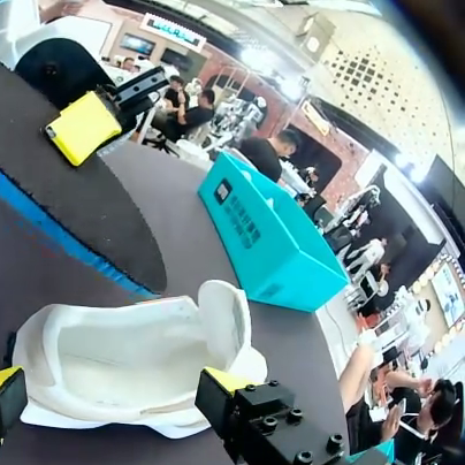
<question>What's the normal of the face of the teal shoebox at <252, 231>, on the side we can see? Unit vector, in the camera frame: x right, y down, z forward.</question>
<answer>x=-0.70, y=-0.28, z=-0.65</answer>
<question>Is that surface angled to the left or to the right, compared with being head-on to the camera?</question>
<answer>Left.</answer>
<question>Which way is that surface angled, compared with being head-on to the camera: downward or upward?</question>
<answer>Up.</answer>
